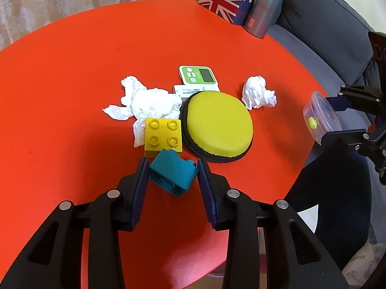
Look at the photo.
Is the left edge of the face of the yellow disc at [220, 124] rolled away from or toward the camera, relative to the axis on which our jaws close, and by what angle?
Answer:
Toward the camera by 8 degrees
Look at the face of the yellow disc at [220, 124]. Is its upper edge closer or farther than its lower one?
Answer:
Farther
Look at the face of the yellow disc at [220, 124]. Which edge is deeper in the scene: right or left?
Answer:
The right edge
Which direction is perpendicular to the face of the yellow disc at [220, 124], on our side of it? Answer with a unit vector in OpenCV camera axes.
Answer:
x=0.26, y=-0.38, z=-0.89
